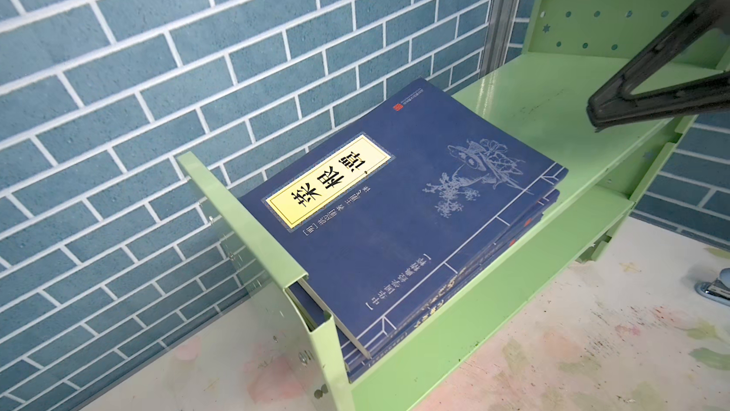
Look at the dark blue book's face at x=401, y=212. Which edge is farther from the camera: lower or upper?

Upper

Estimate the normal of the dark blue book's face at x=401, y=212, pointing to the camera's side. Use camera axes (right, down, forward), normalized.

[0.06, -0.65, -0.75]

